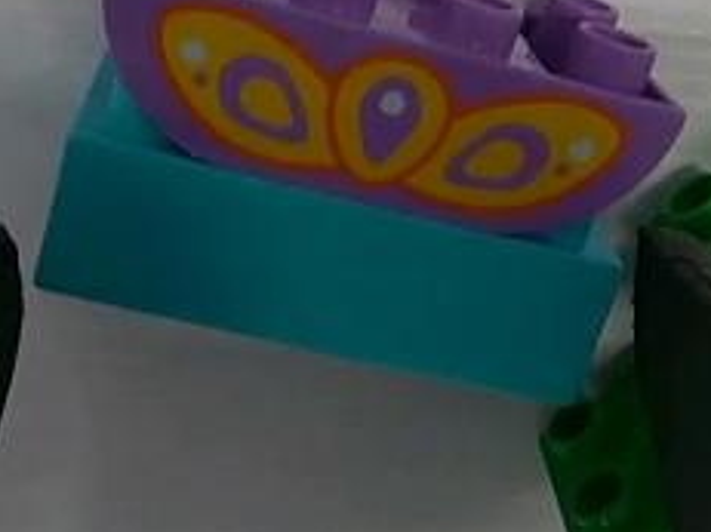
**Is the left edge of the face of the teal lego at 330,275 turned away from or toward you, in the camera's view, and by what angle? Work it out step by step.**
Normal (right, down, forward): (0.04, 0.46, -0.88)
Result: 1° toward me.

